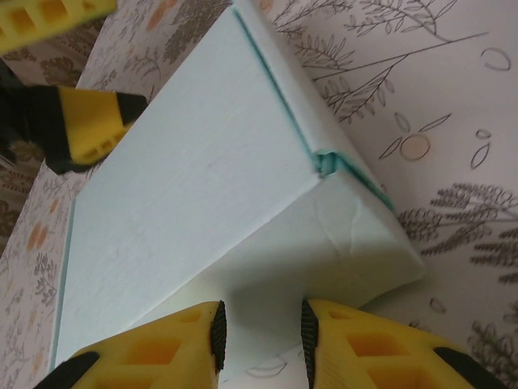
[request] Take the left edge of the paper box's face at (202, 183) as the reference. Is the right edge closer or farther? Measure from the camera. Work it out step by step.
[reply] Normal (right, down, forward): [-0.67, -0.32, -0.68]
Result: closer
